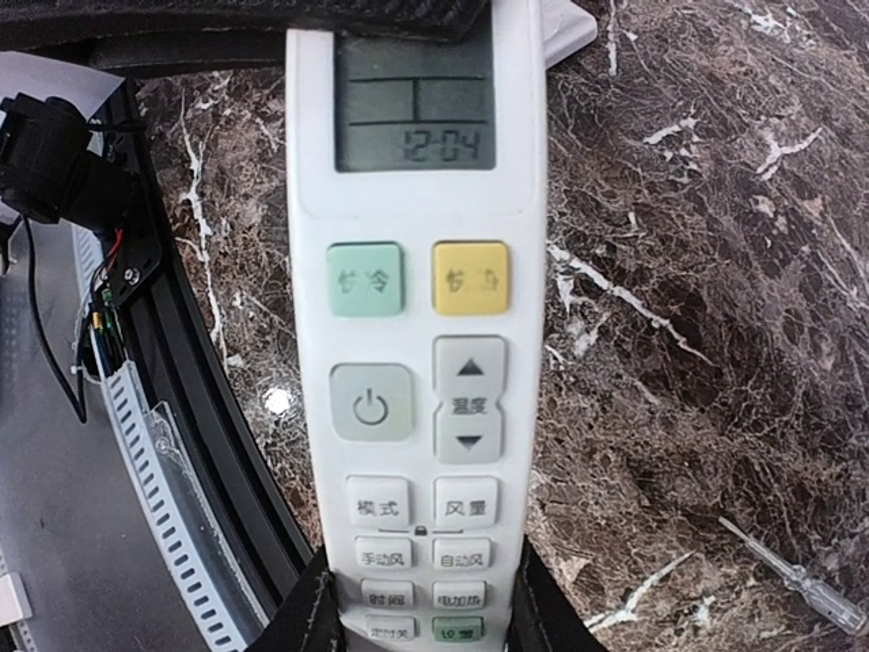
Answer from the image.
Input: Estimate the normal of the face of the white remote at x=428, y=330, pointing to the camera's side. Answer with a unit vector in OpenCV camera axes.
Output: x=-0.01, y=0.26, z=-0.97
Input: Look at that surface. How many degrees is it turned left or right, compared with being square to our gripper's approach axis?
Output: 2 degrees left
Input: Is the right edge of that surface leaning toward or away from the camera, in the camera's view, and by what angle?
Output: 2 degrees toward the camera
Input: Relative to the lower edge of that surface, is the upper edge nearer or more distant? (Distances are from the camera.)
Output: nearer
